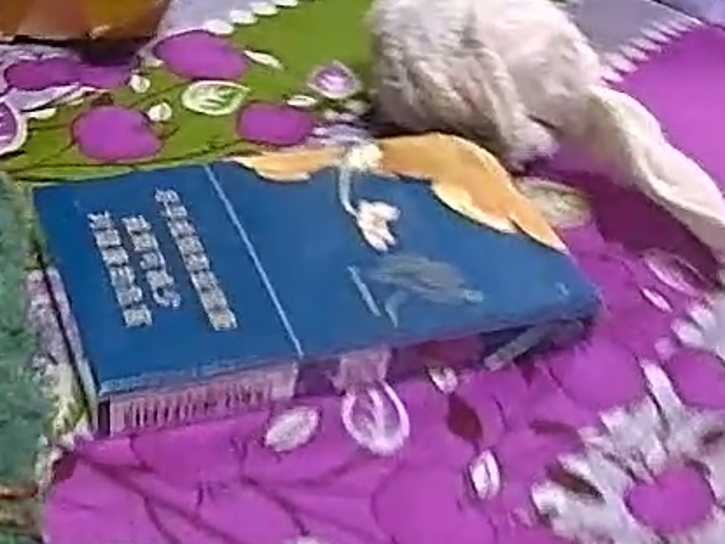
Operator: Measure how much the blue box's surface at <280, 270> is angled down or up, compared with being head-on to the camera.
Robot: 47 deg up
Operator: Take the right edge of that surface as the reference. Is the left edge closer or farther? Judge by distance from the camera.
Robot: closer
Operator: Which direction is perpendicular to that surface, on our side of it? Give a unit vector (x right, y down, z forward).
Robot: (0.18, -0.73, -0.66)
